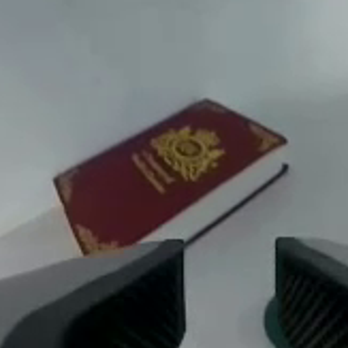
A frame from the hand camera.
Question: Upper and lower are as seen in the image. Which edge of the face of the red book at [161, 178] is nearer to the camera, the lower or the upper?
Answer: the lower edge

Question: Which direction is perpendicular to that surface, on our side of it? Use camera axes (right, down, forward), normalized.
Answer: (-0.27, -0.71, -0.65)

